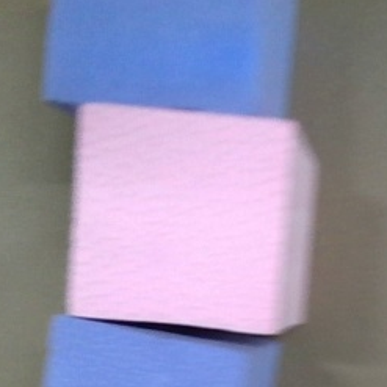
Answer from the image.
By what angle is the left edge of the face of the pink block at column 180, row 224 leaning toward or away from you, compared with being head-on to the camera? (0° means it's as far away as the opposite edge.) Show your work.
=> Normal (right, down, forward): x=-0.28, y=-0.17, z=-0.94
Result: Away from me by 18°.
